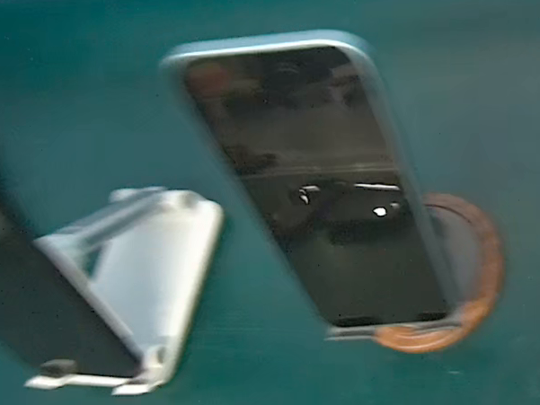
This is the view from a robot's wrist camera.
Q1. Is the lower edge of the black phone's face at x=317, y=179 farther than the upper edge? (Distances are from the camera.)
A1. Yep

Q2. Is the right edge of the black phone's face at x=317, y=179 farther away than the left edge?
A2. Nope

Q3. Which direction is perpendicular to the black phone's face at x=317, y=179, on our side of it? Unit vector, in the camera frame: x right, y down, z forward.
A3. [-0.32, 0.66, -0.68]

